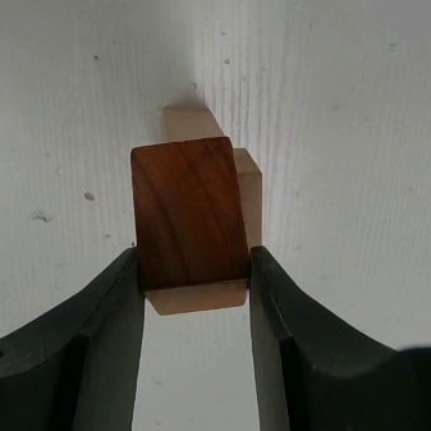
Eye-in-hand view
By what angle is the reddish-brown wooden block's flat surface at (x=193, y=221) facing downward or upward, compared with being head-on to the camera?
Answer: 13 degrees upward
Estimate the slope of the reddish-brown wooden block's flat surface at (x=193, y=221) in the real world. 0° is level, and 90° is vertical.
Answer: 39 degrees
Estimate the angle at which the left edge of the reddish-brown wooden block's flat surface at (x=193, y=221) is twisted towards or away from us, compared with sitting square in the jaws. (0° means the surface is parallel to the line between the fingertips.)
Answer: 2 degrees towards us
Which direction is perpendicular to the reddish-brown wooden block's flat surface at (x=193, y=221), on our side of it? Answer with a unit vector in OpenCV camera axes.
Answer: x=0.02, y=-0.24, z=-0.97
